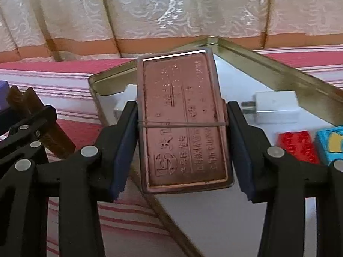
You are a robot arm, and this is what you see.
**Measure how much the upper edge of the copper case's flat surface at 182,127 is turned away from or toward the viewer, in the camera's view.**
Away by 16 degrees

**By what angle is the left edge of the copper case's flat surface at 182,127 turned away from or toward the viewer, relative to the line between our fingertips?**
Away by 6 degrees

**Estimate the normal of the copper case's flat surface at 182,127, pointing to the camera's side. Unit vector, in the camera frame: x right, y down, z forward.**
x=-0.13, y=-0.27, z=-0.95

